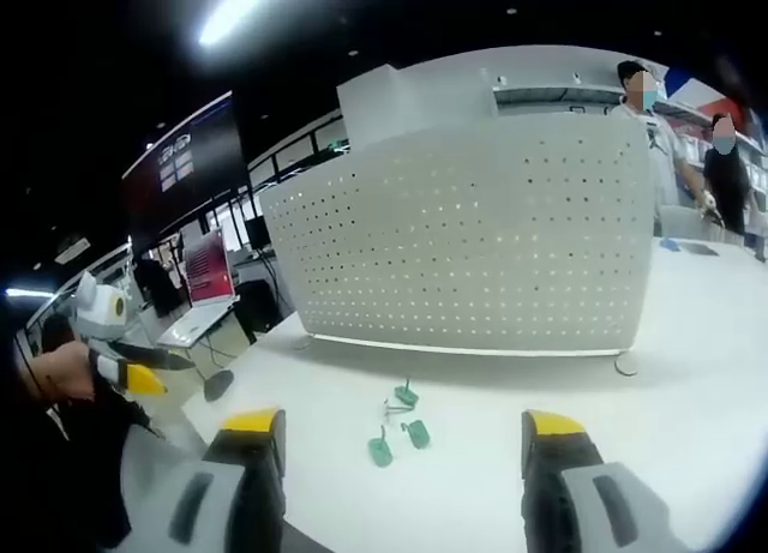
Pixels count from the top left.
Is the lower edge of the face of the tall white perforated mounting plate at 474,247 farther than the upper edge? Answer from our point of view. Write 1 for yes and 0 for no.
1
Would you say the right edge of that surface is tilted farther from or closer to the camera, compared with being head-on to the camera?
closer
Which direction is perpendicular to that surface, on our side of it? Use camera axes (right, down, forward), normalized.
(-0.45, 0.40, -0.80)
